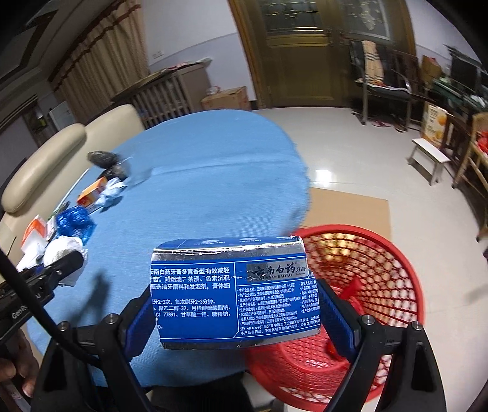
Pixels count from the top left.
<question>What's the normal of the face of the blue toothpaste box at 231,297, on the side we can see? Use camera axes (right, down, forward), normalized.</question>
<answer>[0.13, -0.42, -0.90]</answer>
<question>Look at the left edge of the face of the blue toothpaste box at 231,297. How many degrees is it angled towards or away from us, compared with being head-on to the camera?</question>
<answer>Towards by 4°.</answer>
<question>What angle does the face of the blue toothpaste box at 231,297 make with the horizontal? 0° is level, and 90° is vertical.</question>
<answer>29°.</answer>
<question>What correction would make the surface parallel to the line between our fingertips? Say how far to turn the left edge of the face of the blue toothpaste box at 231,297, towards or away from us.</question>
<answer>Turn it away from us by 5°.</answer>
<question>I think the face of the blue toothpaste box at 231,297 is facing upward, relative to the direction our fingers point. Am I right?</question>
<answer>Yes.</answer>
